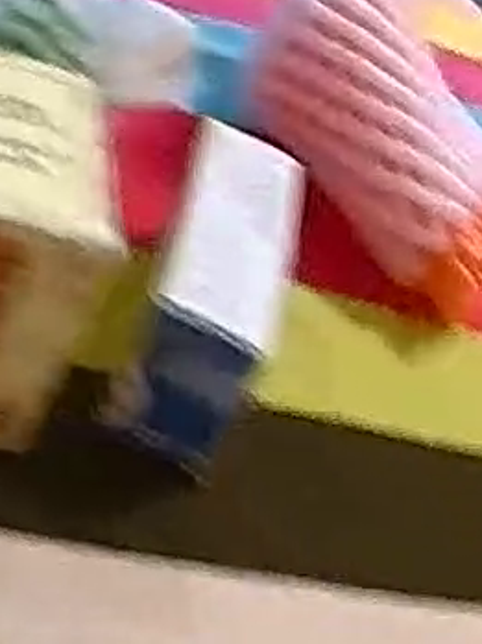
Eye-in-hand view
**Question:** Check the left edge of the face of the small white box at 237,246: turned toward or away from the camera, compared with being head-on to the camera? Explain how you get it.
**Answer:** Normal (right, down, forward): [0.48, -0.67, -0.56]
Result: toward the camera

